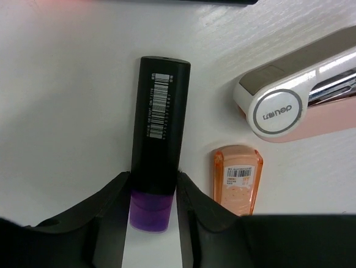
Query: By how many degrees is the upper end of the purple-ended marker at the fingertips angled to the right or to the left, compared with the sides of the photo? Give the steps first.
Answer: Ends: upper (165, 57); lower (148, 231)
Result: 6 degrees right.
